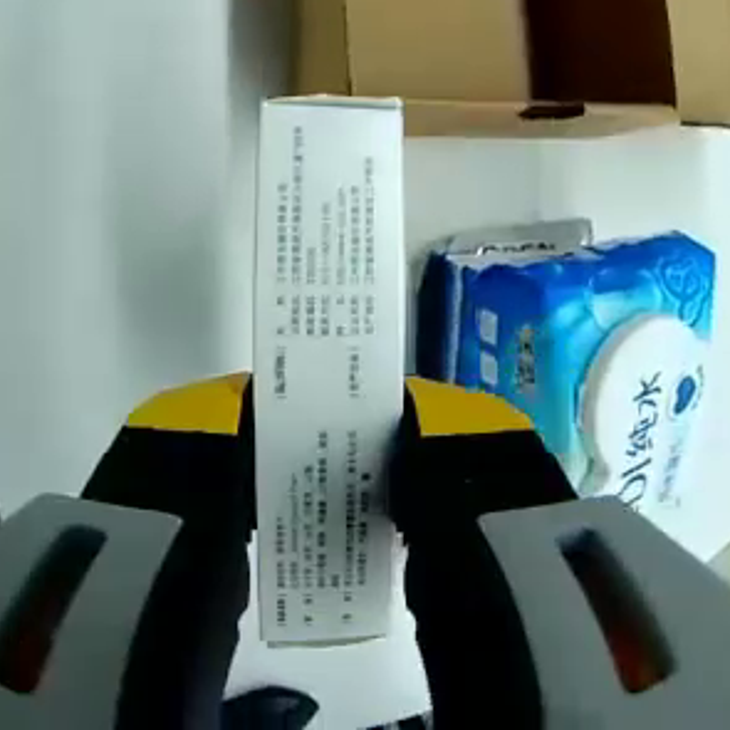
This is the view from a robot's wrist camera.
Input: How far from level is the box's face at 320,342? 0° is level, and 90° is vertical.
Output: 12 degrees.
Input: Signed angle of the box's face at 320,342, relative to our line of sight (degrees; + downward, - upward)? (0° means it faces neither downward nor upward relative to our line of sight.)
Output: 8
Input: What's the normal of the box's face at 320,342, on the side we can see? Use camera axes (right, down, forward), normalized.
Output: [0.19, 0.19, -0.96]
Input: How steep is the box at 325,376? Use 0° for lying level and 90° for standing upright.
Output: 9 degrees.
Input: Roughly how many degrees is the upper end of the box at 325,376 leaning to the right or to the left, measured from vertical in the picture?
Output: To the right by 1 degree.
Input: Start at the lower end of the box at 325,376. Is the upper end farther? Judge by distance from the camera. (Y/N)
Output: N
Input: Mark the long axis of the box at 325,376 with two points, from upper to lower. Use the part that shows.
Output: 329,100 and 317,644
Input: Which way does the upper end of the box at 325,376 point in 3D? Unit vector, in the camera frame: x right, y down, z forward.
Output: [0.02, -0.98, -0.19]
